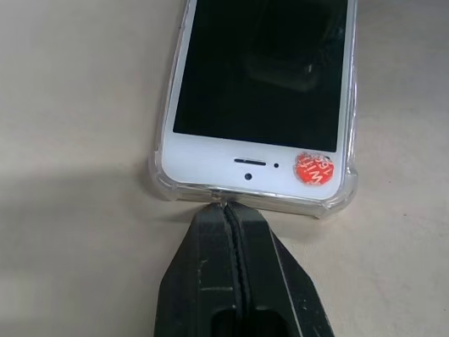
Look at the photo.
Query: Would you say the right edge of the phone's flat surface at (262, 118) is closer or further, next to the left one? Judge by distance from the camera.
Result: further
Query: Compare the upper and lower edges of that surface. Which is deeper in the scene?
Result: upper
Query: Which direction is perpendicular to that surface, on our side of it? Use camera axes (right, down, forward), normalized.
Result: (0.09, -0.32, -0.94)
